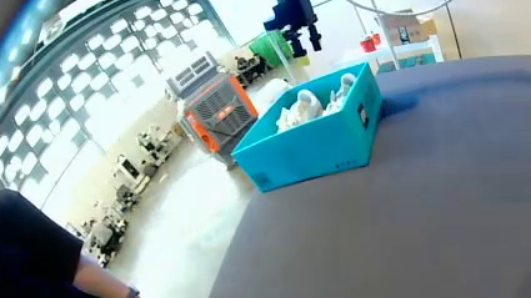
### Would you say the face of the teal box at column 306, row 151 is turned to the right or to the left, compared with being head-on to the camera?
to the left

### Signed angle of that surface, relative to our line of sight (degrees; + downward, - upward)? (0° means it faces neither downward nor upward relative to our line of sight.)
38

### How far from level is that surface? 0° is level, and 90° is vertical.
88°

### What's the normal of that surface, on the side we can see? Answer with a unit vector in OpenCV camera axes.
[-0.35, 0.60, -0.72]

